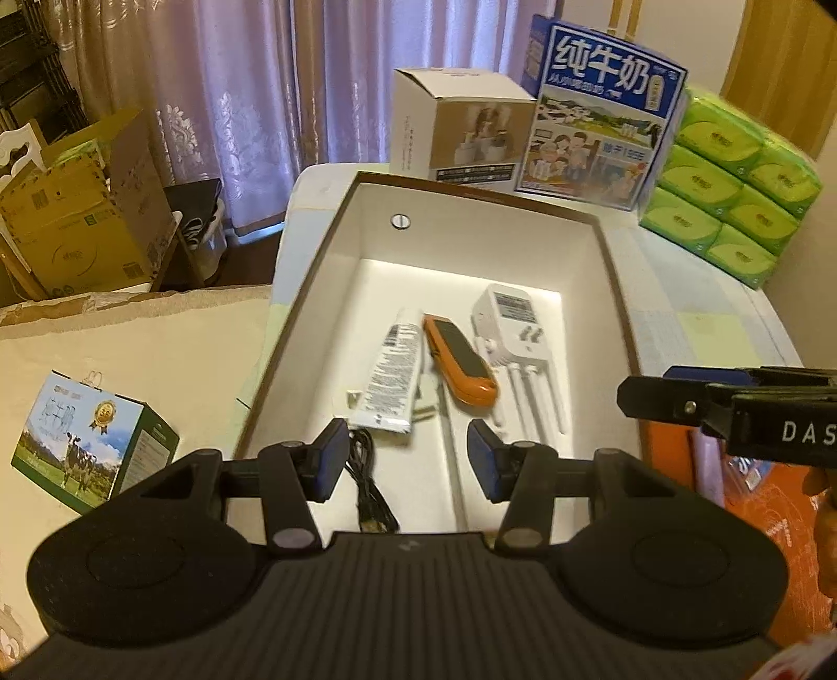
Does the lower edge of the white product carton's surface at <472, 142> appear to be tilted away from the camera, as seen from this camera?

Yep.

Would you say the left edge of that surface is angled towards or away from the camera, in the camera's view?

Towards.

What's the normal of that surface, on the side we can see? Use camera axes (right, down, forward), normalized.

[0.36, 0.77, -0.52]

